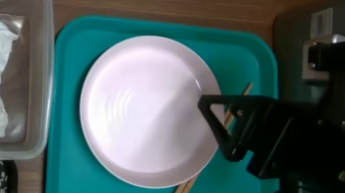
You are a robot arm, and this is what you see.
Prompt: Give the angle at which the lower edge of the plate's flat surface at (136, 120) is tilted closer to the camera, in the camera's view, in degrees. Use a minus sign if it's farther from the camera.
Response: 5

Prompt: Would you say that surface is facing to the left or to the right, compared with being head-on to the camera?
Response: right

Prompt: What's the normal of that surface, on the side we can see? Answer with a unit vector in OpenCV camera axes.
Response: [0.46, -0.14, -0.88]

